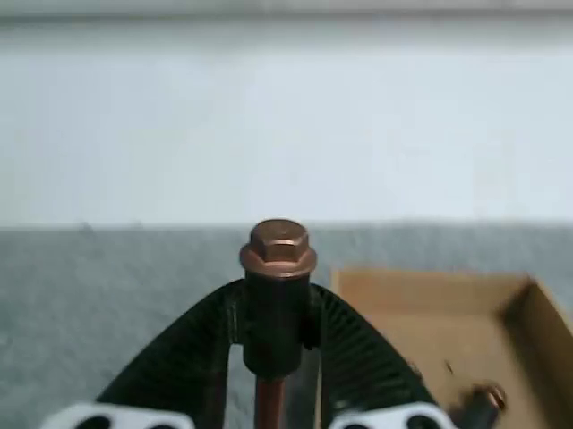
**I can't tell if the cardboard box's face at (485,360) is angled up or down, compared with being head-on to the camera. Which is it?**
Up.

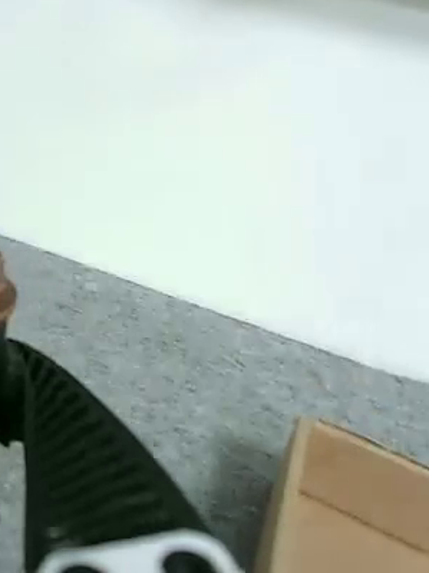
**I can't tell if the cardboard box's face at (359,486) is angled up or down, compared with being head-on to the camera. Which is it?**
Down.

